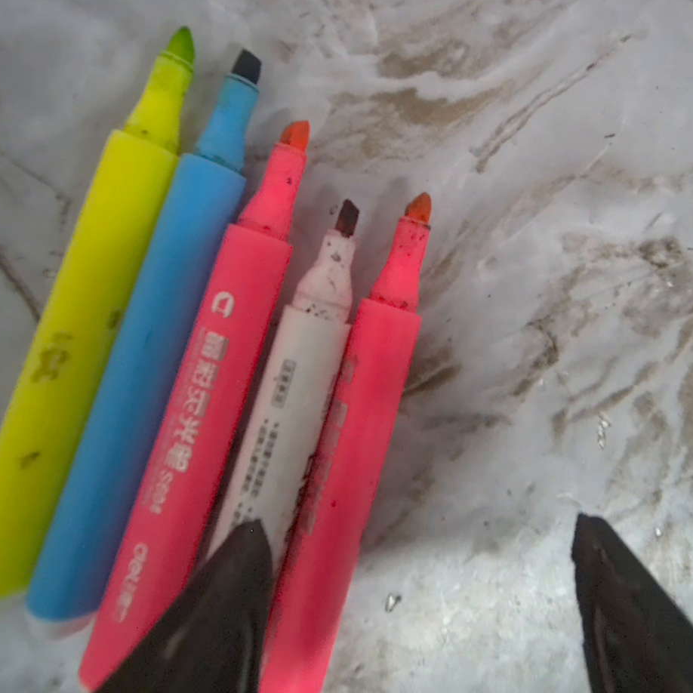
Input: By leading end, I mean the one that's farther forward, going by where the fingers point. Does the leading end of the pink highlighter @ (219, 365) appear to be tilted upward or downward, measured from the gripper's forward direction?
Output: Up.
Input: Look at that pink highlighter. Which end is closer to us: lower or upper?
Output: Upper.
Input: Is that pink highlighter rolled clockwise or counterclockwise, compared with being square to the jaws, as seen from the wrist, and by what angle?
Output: 21° CW.
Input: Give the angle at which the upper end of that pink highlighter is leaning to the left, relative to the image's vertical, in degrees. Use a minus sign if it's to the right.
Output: -18
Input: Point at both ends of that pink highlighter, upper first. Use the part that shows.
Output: (300, 119) and (115, 691)
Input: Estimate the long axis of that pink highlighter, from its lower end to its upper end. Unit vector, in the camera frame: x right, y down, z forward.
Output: x=0.30, y=-0.95, z=-0.09
